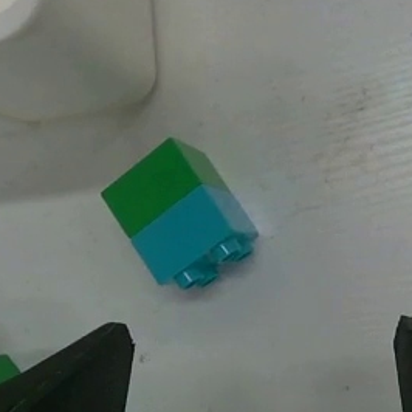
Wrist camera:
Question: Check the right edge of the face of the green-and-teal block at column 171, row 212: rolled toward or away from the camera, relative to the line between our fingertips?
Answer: Toward

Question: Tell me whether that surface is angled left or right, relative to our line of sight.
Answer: Left

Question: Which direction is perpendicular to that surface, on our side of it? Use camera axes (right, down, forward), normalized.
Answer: x=-0.31, y=-0.05, z=-0.95

